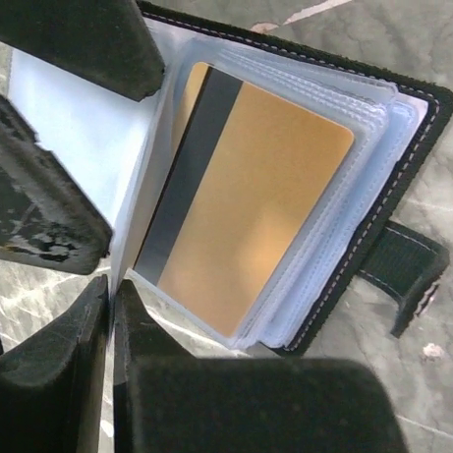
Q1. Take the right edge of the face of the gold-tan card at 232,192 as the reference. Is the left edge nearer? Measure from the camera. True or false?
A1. False

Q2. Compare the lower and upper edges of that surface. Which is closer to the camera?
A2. The upper edge

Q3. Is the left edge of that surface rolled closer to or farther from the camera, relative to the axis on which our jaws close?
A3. Farther

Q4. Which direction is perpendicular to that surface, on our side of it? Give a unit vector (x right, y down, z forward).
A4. [-0.36, 0.32, -0.88]

